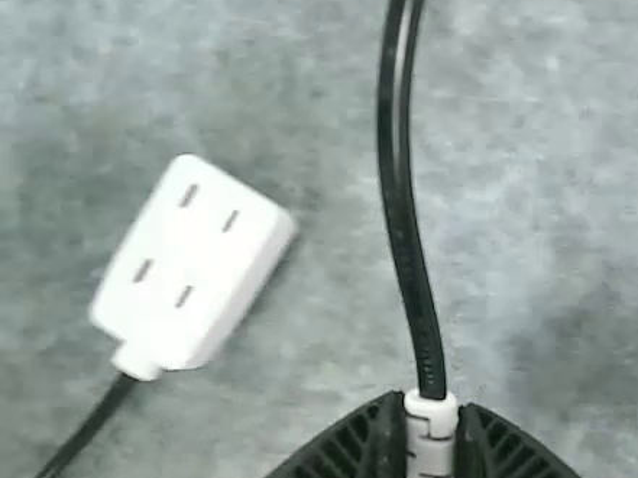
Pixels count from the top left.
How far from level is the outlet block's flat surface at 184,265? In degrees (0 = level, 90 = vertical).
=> 5 degrees
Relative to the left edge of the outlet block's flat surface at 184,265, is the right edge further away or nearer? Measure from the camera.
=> nearer
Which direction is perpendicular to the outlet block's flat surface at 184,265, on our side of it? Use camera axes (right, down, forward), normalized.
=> (-0.24, -0.12, -0.96)
